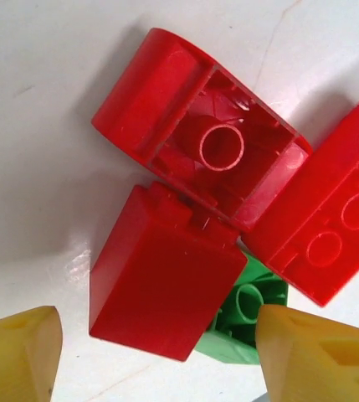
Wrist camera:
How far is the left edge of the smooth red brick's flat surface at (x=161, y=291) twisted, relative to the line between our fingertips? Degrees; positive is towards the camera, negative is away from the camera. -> 10
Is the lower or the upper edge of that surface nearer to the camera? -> the upper edge
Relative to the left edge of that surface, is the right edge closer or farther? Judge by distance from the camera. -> farther
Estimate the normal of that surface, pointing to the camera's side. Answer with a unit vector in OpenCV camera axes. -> (0.24, 0.35, -0.91)
